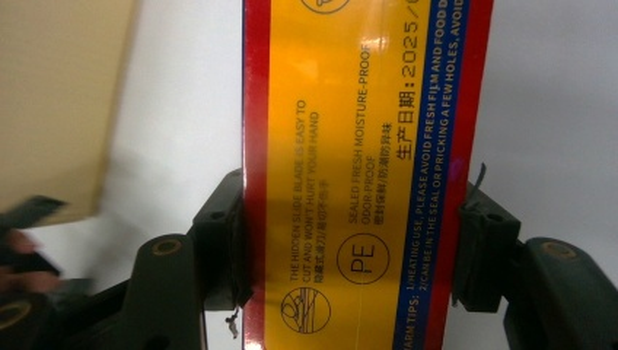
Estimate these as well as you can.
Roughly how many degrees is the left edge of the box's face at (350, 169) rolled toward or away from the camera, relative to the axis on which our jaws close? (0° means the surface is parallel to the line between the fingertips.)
3° away
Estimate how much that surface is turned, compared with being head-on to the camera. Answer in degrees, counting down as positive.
11
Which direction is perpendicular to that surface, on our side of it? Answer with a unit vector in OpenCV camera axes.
[-0.05, 0.20, -0.98]
